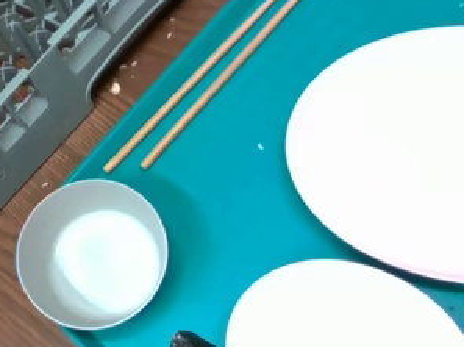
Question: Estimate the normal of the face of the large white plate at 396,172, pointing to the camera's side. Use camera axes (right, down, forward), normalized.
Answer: x=-0.02, y=-0.40, z=-0.92

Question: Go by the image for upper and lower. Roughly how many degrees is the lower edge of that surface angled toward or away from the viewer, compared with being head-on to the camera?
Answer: Toward by 24°

